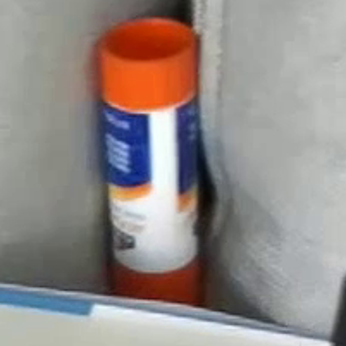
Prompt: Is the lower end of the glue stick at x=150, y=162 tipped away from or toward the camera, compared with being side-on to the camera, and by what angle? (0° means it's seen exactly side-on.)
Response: Away by 33 degrees.

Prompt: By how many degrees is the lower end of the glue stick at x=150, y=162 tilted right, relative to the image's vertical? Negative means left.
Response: 3

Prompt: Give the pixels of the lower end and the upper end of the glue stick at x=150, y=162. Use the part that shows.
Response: x=157, y=304 and x=144, y=20

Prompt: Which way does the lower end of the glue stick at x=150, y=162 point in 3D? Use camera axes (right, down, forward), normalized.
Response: x=0.03, y=0.84, z=0.54

